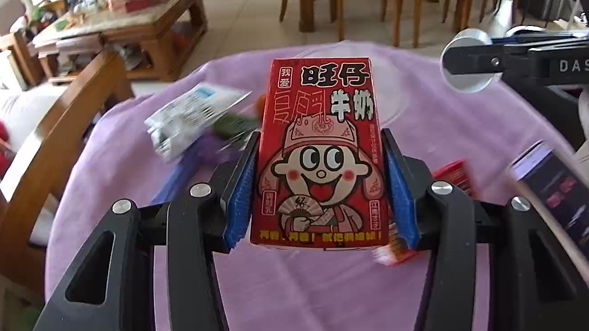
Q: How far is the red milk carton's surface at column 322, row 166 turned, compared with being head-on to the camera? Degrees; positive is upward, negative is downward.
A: 21
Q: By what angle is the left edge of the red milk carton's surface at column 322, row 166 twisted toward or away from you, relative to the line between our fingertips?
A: 3 deg away
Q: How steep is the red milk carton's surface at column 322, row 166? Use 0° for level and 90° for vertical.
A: 13 deg
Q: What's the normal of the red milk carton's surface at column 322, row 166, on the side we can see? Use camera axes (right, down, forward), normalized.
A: (-0.11, -0.35, -0.93)
